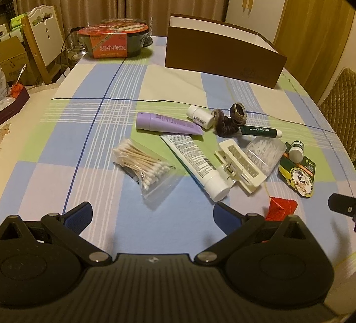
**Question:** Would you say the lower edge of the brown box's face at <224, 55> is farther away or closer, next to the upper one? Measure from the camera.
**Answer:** farther away

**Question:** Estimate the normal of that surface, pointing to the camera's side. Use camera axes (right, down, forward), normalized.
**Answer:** x=-0.02, y=0.82, z=-0.57

